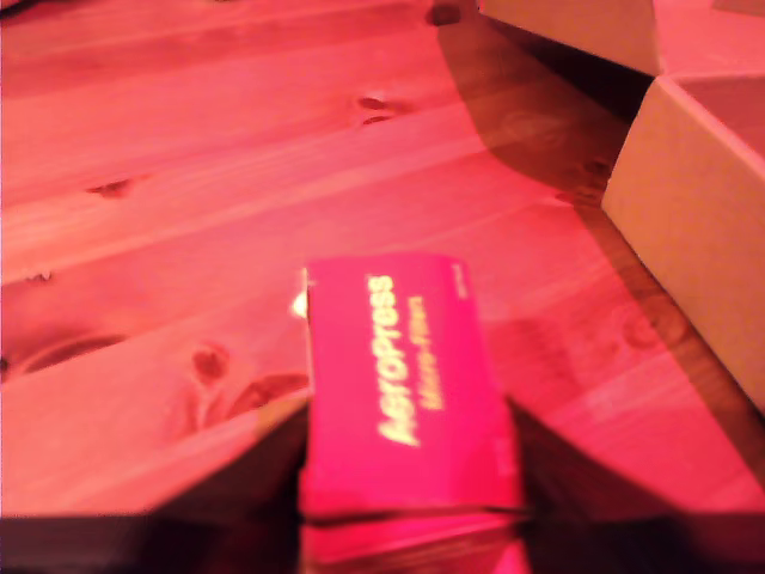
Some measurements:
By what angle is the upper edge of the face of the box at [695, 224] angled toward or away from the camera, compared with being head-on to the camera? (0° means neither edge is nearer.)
8 degrees toward the camera

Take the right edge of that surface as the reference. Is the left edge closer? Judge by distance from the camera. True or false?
false

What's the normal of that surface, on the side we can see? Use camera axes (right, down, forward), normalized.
x=-0.97, y=0.14, z=-0.19

